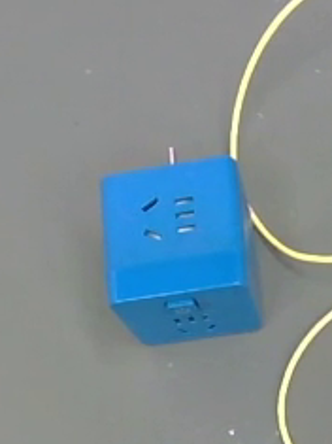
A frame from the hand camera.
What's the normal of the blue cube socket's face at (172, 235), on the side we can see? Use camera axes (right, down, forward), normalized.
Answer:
(-0.25, -0.43, -0.87)
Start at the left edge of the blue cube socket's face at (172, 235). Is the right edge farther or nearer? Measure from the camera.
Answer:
nearer
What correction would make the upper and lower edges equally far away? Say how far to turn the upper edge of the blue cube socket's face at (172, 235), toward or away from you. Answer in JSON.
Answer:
{"turn": "toward", "degrees": 26}
